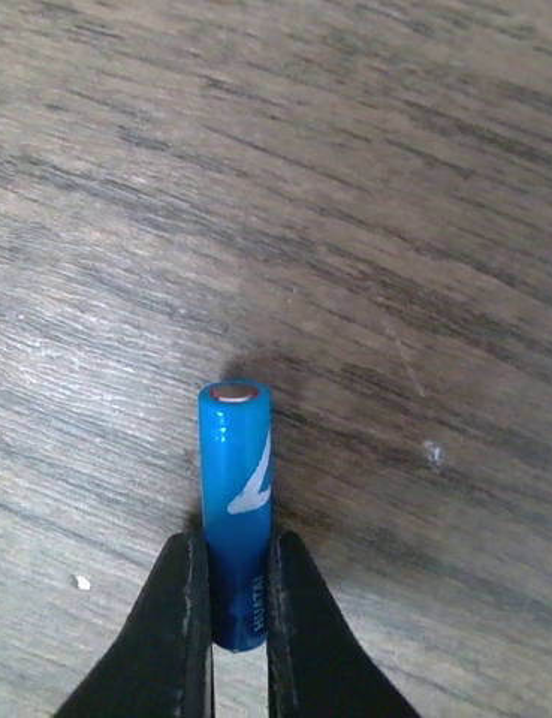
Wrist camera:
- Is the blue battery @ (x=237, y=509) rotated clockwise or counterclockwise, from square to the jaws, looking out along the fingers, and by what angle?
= 0 deg
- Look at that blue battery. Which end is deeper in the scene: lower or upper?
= the lower end
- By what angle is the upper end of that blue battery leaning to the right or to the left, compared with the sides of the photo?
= 1 deg to the left
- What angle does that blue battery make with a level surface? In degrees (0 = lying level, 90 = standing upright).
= 1 deg
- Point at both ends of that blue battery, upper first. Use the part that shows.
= (x=236, y=380) and (x=239, y=651)
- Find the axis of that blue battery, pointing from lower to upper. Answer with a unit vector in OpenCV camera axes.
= (0.01, -0.95, -0.32)
